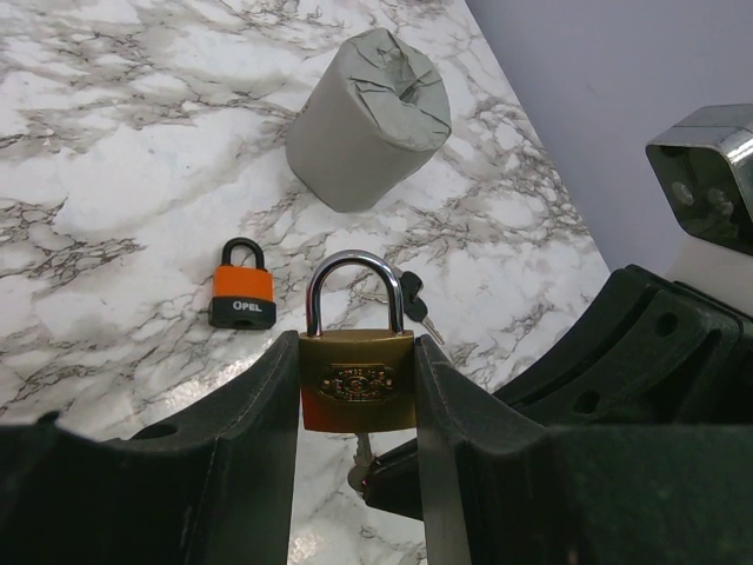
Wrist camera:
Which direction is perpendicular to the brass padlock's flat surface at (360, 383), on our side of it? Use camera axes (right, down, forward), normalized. [-0.02, 0.24, -0.97]
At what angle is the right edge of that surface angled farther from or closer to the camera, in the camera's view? closer by 3 deg
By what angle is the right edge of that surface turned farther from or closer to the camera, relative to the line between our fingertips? 0 deg
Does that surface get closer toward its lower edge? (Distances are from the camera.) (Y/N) N
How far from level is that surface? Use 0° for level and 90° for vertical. 48 deg
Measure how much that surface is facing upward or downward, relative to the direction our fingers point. up by 35 deg
